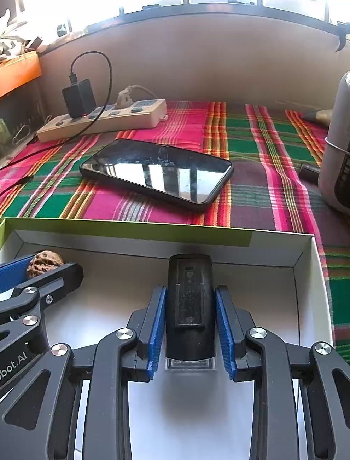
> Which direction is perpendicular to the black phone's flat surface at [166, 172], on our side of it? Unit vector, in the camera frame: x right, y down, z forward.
(-0.10, -0.63, -0.77)
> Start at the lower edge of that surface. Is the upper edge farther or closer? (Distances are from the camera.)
Farther.
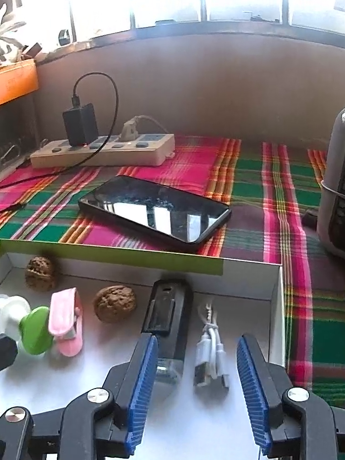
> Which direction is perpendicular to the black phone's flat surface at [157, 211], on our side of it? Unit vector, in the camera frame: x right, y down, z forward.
(-0.08, -0.79, -0.60)
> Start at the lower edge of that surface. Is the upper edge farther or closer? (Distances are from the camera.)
Farther.
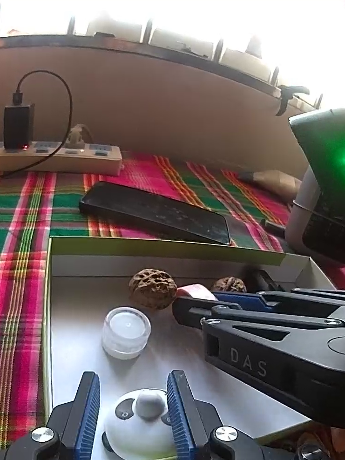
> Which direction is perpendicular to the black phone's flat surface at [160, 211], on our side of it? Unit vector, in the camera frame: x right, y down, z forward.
(0.28, -0.83, -0.48)
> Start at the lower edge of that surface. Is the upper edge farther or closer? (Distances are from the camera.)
Farther.
